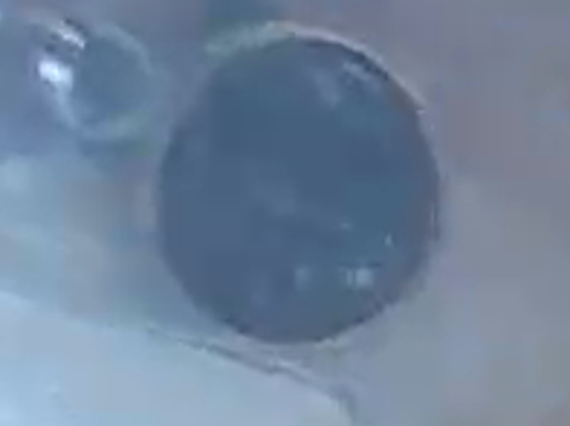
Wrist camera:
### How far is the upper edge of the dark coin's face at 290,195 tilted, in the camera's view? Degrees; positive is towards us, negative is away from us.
43

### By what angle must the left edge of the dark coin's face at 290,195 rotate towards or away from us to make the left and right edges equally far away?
Turn it away from us by 3°.

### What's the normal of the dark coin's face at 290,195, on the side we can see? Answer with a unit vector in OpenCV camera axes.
x=0.04, y=0.69, z=-0.73

